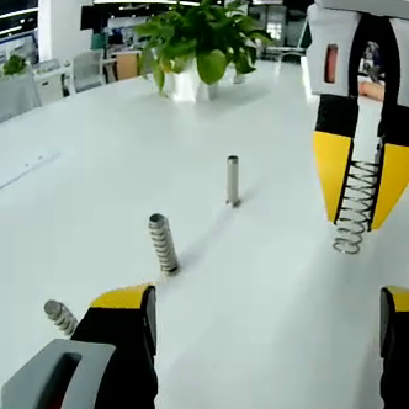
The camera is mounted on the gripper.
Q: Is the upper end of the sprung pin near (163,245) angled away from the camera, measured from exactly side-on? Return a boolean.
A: false
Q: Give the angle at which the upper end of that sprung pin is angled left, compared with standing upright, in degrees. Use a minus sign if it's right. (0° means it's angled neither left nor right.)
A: 0
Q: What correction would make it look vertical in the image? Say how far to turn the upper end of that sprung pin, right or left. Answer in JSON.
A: {"turn": "right", "degrees": 15}
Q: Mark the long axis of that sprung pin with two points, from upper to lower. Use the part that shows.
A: (155,213) and (172,277)
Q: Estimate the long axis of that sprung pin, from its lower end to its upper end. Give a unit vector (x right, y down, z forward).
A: x=-0.07, y=-0.82, z=-0.57
